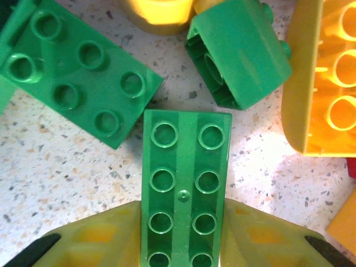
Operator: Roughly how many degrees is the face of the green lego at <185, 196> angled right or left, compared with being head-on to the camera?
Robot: 4° right
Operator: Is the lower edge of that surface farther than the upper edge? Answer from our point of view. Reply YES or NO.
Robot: YES
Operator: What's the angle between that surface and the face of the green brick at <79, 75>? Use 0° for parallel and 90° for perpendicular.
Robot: 1°
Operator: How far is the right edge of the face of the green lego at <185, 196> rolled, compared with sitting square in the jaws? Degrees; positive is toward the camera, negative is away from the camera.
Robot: -3
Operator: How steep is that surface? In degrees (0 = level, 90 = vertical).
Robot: 1°
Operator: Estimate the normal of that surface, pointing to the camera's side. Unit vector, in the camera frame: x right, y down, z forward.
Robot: [0.04, 0.16, -0.99]
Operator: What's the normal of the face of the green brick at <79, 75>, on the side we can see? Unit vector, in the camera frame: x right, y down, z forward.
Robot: [0.06, 0.16, -0.99]
